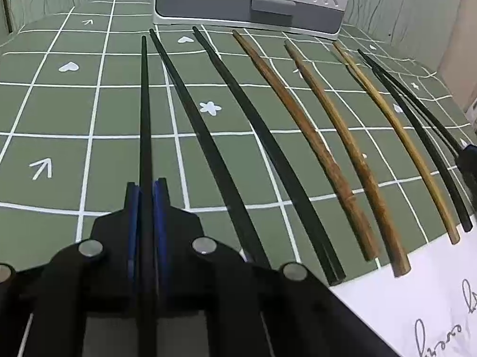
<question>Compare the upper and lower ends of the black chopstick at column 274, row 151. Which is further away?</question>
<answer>Upper</answer>
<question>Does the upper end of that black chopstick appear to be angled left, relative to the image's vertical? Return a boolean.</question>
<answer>True</answer>
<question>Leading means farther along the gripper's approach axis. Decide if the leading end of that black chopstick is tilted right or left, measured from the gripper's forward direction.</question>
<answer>Left</answer>
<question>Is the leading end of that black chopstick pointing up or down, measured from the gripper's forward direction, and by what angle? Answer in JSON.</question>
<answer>{"direction": "up", "degrees": 27}</answer>
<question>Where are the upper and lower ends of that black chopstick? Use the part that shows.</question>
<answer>column 192, row 27 and column 339, row 283</answer>
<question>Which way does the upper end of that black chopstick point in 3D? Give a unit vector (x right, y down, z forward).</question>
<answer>(-0.36, -0.79, 0.50)</answer>
